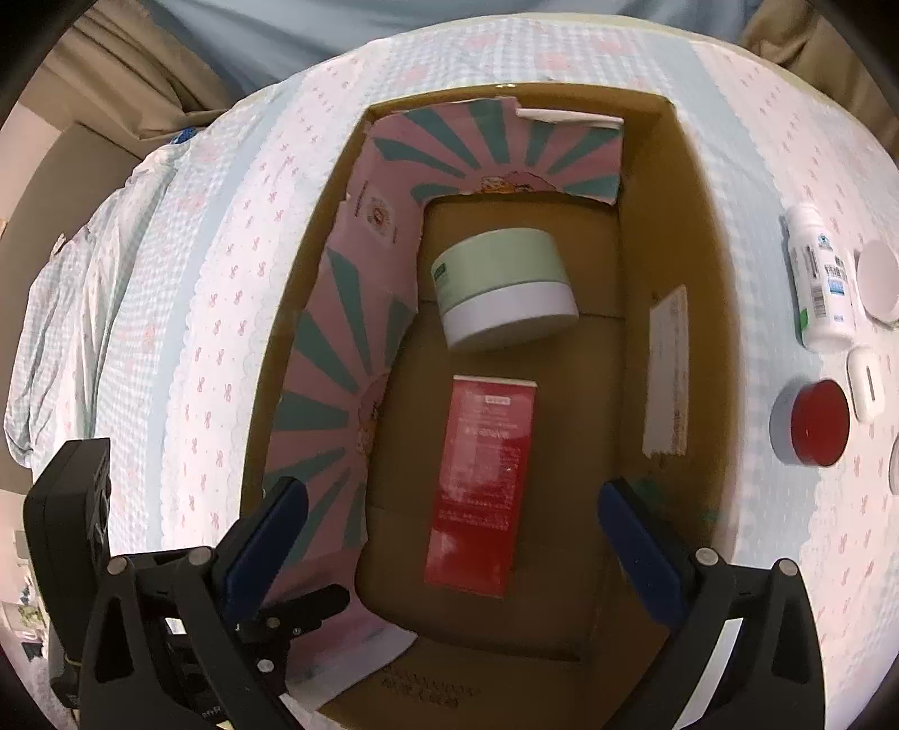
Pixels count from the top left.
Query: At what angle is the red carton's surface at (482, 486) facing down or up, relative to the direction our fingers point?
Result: up by 25°
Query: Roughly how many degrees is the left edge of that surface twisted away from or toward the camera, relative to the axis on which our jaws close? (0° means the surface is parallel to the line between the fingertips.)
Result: away from the camera by 15°
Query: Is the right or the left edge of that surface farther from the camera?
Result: the left edge
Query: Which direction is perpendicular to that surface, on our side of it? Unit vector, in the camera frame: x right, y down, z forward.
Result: x=-0.26, y=-0.21, z=-0.94
